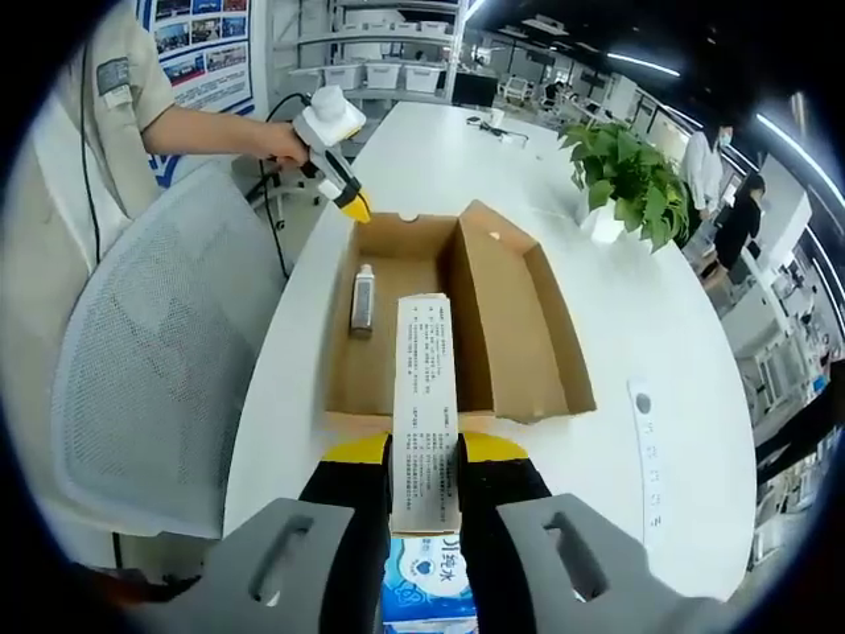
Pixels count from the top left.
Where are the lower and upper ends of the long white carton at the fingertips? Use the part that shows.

(425,533) and (424,293)

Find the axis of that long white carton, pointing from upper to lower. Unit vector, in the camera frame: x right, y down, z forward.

[0.00, 0.78, -0.63]

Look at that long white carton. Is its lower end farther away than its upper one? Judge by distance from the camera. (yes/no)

no

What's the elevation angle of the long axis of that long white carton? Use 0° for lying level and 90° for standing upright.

4 degrees

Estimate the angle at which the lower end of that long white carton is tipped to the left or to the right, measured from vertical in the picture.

0 degrees

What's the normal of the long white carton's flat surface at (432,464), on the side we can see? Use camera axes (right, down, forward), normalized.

[-0.01, -0.65, -0.76]

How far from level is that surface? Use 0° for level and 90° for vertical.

9 degrees

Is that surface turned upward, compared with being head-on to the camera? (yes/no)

yes

